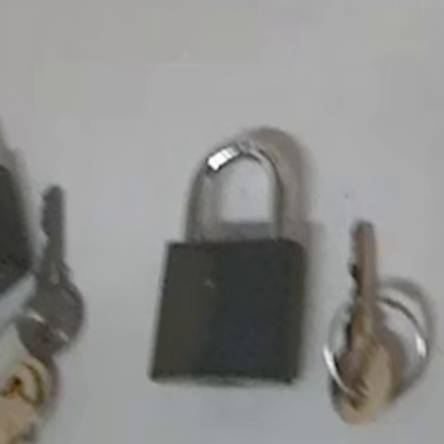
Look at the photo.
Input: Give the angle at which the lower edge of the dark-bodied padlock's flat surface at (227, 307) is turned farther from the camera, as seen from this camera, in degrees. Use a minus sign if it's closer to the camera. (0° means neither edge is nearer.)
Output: -12
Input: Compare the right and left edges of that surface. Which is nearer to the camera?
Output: right
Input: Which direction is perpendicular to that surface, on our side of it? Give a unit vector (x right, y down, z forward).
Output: (-0.44, -0.24, -0.87)
